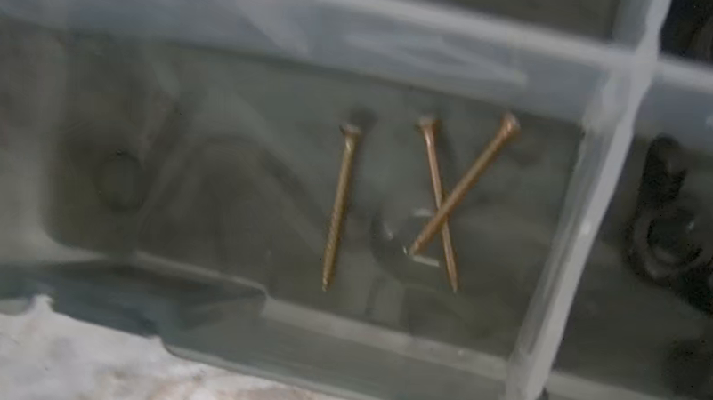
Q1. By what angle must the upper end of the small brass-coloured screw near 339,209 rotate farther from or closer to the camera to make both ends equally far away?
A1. Turn it 1° farther from the camera.

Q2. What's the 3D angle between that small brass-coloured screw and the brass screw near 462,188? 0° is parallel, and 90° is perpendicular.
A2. 28°.

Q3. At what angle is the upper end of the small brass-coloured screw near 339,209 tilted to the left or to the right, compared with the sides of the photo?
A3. 10° to the right.

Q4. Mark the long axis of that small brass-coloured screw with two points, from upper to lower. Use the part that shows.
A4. 355,124 and 324,290

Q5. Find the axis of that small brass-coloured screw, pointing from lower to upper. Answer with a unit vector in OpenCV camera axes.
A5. (0.22, -0.98, 0.01)

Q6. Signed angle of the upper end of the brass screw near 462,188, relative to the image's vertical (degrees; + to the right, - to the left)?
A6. 38

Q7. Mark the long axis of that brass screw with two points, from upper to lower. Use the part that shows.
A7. 516,118 and 411,255

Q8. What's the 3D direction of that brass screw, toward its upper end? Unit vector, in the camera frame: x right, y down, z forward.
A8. (0.61, -0.77, -0.16)

